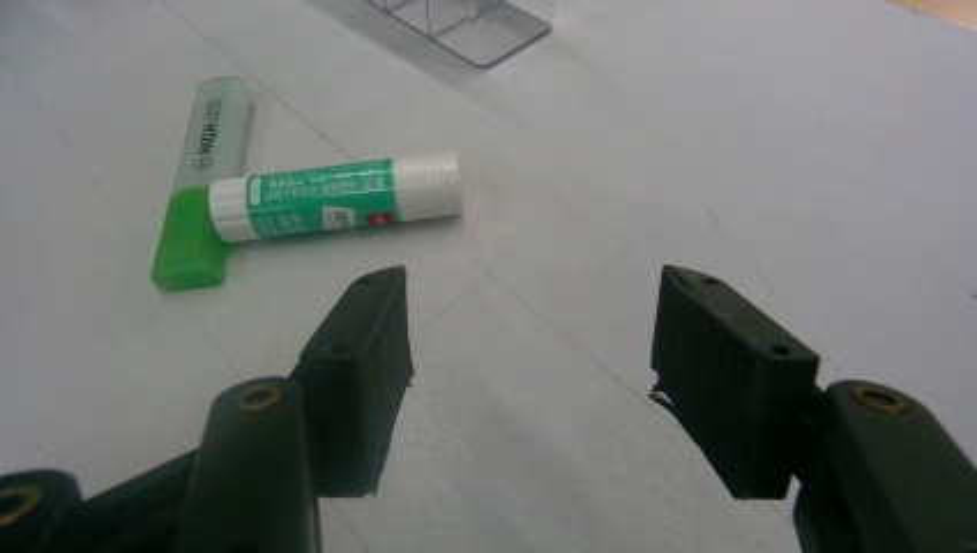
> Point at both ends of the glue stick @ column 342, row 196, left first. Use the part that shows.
column 211, row 215 and column 459, row 179
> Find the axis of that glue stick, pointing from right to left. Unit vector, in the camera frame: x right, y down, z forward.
(-0.99, 0.15, -0.06)
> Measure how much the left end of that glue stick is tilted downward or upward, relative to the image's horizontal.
Downward by 8°.
